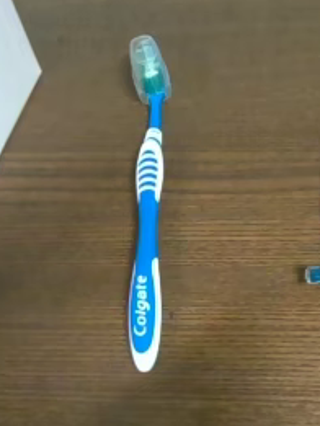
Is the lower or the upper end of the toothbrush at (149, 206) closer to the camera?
Lower.
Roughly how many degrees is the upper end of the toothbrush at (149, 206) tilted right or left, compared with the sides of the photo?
3 deg right.
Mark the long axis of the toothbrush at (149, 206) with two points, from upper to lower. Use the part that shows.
(157, 35) and (141, 371)
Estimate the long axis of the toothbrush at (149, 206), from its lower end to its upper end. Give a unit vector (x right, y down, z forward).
(0.03, -0.79, 0.61)
